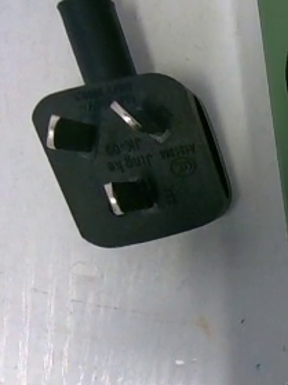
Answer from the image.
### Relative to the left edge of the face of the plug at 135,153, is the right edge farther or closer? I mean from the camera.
Closer

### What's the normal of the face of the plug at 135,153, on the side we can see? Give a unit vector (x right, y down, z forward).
(-0.17, 0.03, -0.99)

